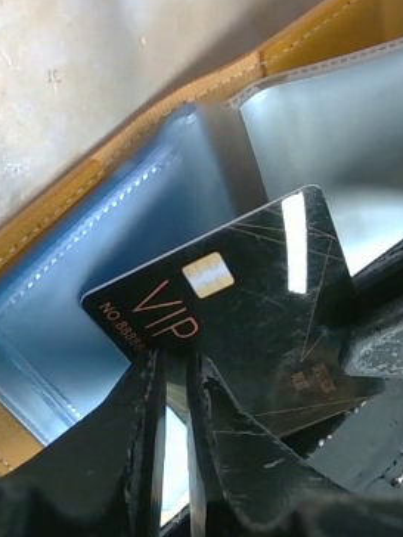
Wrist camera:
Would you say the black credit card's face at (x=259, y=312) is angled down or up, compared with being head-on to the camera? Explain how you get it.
Normal (right, down, forward): x=0.24, y=0.46, z=-0.85
Result: Down
